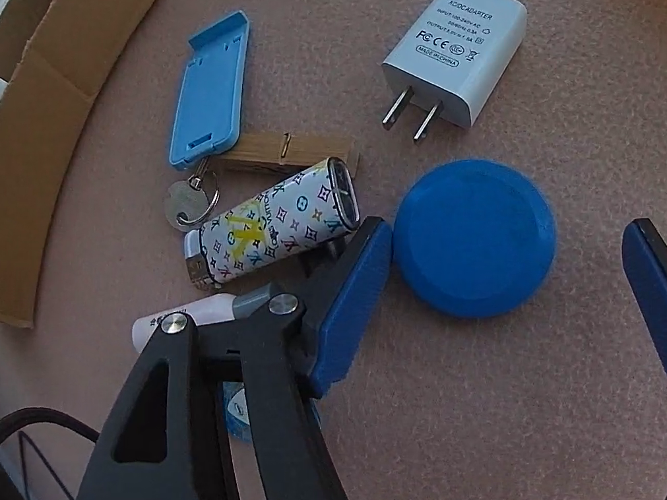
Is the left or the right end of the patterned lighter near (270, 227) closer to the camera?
Right.

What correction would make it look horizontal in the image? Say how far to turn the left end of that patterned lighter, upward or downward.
Turn it up by 24 degrees.

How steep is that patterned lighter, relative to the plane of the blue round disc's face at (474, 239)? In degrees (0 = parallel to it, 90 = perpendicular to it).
13 degrees.

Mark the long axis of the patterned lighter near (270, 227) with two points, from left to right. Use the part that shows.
(184, 266) and (357, 188)

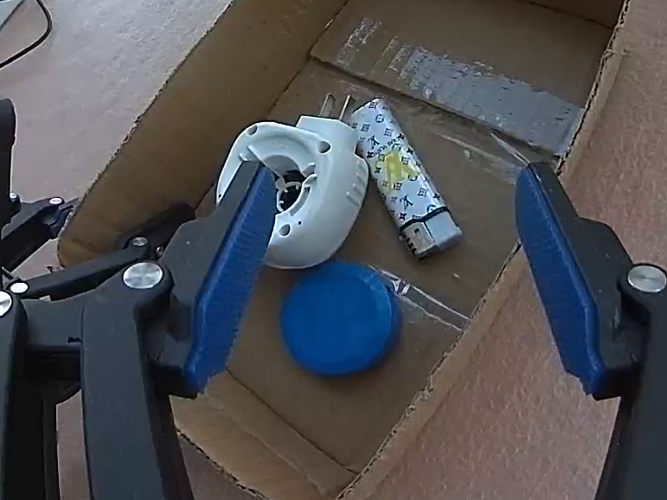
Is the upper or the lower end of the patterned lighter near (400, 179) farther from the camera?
Upper.

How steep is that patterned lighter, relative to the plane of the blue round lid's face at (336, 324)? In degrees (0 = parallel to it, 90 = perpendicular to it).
2 degrees.

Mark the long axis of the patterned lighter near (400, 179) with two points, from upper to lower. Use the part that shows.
(362, 104) and (439, 253)

